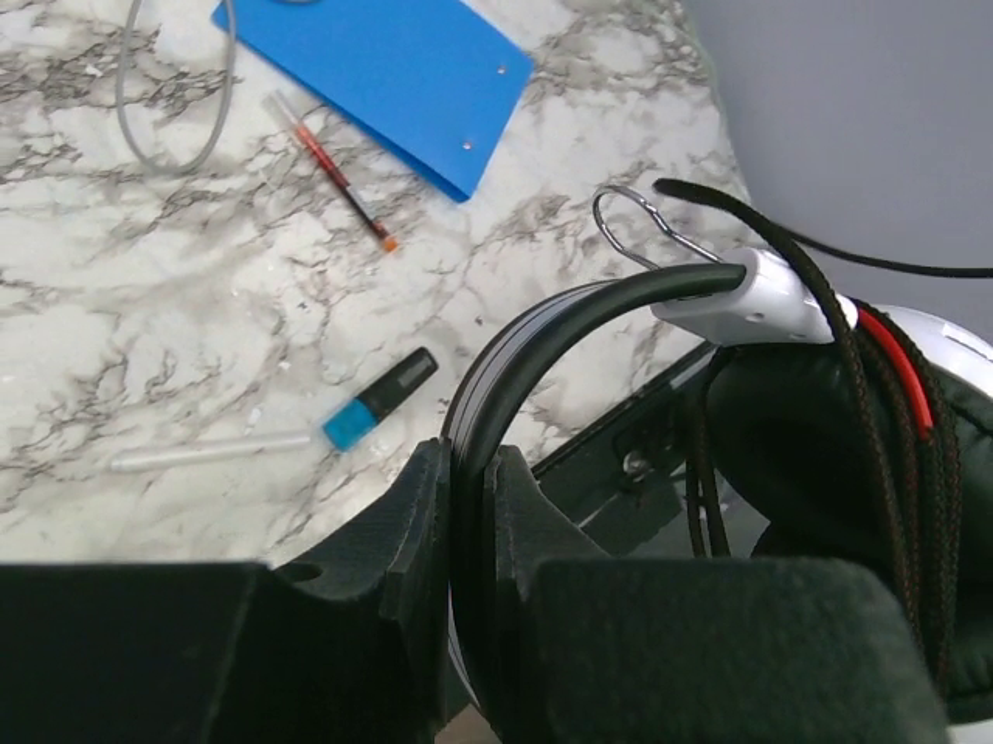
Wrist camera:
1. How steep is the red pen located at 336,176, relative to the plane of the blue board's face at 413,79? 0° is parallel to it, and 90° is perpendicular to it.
2 deg
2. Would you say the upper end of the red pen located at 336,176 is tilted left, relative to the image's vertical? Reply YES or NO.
YES
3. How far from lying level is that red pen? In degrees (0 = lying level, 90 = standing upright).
1 deg
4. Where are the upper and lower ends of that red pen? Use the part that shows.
271,93 and 393,249
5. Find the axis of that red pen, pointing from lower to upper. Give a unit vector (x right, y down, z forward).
[-0.59, -0.76, -0.27]
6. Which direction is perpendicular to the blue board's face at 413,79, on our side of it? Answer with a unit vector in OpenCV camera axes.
[0.48, -0.11, -0.87]
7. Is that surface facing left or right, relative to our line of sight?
right
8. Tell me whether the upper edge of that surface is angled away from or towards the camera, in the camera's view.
away from the camera
